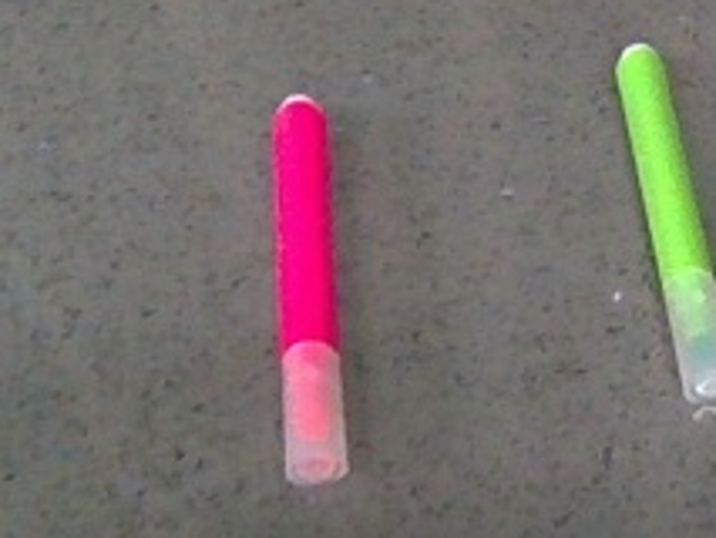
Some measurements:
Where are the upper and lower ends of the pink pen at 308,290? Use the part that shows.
299,95 and 317,484

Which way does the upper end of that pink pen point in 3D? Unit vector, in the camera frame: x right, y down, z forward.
x=-0.06, y=-0.76, z=0.65

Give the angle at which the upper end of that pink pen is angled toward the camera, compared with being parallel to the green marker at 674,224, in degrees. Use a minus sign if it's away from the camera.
0

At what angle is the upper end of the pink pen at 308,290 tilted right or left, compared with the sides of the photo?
Left by 3 degrees.

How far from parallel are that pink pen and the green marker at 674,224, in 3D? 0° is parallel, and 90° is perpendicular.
2 degrees.

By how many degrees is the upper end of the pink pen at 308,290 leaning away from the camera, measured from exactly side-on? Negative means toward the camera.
41

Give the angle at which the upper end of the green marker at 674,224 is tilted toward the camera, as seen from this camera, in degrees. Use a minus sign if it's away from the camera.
-42

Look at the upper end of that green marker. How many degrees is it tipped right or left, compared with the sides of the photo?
Left by 13 degrees.

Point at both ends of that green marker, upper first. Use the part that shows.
633,45 and 714,402

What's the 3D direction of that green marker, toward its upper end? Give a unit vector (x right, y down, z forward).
x=-0.02, y=-0.75, z=0.66

